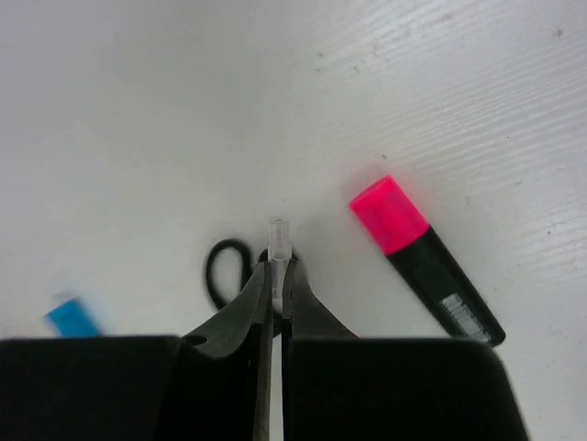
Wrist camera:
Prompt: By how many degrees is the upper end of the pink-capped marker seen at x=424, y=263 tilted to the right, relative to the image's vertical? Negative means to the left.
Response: -36

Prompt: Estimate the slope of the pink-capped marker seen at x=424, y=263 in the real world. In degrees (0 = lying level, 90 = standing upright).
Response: 2°

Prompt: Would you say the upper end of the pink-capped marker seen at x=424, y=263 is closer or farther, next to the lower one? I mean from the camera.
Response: Closer

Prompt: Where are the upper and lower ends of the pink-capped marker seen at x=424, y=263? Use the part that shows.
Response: x=369, y=187 and x=487, y=351

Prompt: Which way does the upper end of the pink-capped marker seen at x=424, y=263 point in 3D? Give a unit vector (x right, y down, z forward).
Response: (-0.60, -0.79, -0.11)

